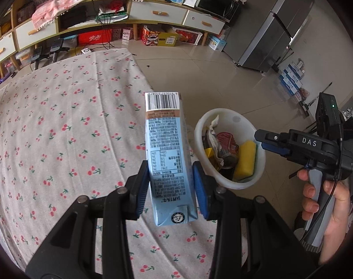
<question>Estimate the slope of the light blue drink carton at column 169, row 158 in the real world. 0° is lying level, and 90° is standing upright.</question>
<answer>12 degrees</answer>
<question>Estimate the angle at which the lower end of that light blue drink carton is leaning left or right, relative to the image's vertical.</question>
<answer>6 degrees right</answer>
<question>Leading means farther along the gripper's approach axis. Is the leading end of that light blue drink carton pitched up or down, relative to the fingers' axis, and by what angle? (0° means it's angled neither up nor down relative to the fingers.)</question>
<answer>59 degrees up</answer>
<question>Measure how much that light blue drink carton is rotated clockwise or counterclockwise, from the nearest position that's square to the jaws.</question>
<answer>7 degrees counterclockwise</answer>
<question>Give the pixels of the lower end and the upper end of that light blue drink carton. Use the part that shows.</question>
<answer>column 176, row 224 and column 163, row 90</answer>
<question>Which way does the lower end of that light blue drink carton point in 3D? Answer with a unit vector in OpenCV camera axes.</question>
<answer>[0.11, 0.97, -0.20]</answer>
